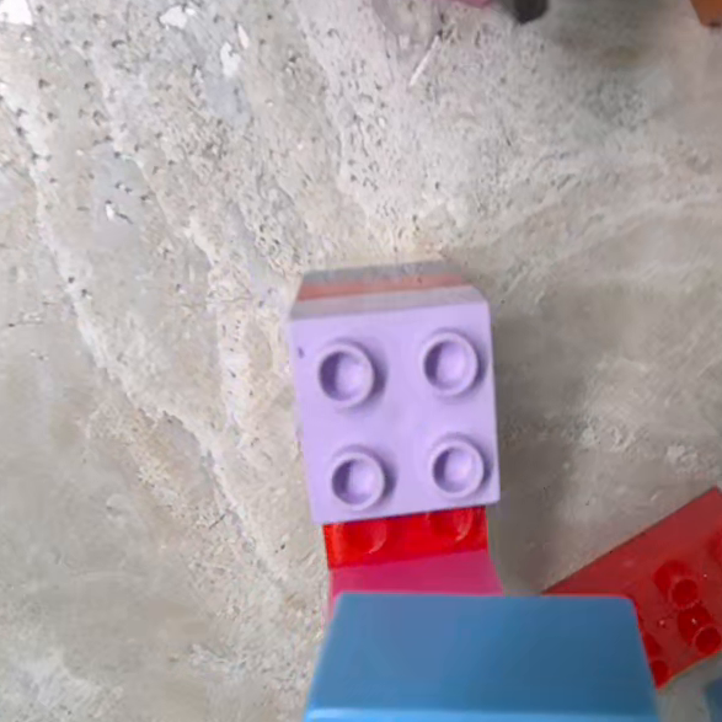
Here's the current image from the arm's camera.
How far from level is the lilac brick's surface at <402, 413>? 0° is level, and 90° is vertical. 2 degrees
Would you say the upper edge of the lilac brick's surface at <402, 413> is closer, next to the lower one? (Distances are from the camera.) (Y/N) Y
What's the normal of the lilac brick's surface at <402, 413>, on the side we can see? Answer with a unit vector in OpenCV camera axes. x=-0.03, y=0.20, z=-0.98
